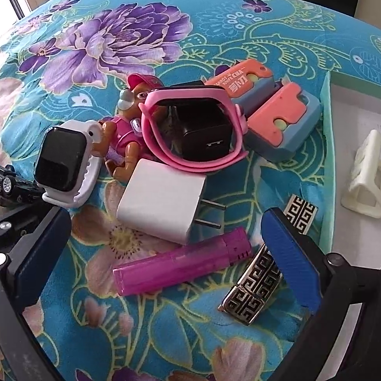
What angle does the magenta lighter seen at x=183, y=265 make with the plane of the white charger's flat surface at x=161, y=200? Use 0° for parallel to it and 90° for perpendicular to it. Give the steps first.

Ends: left x=115, y=284; right x=248, y=238
Axis, right to left (right, down, forward): x=-0.93, y=0.36, z=-0.06
Other normal: x=-0.02, y=-0.38, z=-0.92
Result: 3°

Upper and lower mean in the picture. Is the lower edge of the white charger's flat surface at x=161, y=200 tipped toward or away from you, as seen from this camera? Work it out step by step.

Normal (right, down, forward): x=-0.02, y=-0.38, z=-0.92
Result: toward

